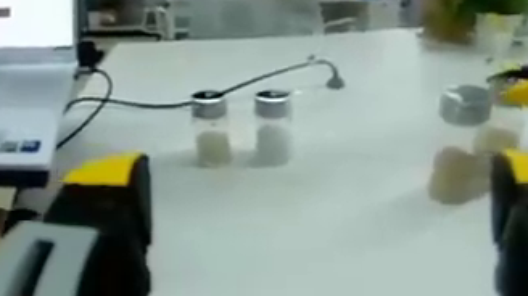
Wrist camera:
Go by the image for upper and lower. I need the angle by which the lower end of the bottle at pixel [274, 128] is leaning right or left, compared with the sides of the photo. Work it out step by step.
Ends: lower [276, 166]; upper [272, 90]
Result: 3° right
